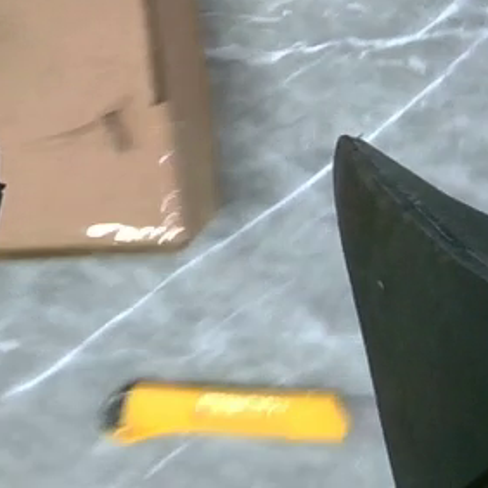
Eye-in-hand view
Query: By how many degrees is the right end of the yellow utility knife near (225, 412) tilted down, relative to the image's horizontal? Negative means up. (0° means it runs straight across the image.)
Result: 3
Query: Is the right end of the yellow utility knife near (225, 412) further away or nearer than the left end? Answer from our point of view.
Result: nearer
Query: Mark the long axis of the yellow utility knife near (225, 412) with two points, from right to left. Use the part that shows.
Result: (348, 418) and (103, 406)
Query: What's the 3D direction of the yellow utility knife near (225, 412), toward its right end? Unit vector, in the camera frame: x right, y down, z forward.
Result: [0.98, -0.03, -0.19]
